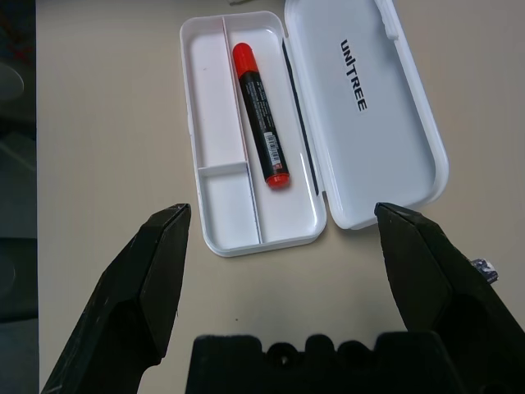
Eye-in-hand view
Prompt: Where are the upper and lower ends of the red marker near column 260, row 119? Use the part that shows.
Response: column 238, row 44 and column 280, row 188

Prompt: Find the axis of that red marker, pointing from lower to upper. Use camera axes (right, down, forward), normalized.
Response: x=-0.25, y=-0.93, z=0.27

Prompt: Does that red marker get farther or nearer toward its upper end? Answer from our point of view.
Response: Farther.

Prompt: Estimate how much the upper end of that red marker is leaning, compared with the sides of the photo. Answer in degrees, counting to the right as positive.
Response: -16

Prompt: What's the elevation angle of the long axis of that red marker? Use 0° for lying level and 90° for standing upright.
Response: 1°.

